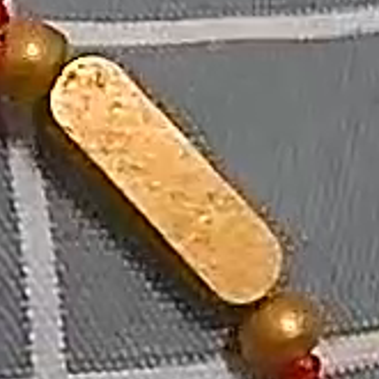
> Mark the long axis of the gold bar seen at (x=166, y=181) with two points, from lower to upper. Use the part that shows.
(x=267, y=295) and (x=63, y=68)
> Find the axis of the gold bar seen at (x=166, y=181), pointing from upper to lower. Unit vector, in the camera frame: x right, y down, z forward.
(0.67, 0.74, 0.01)
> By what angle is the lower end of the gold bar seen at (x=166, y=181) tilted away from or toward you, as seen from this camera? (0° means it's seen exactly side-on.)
0 degrees
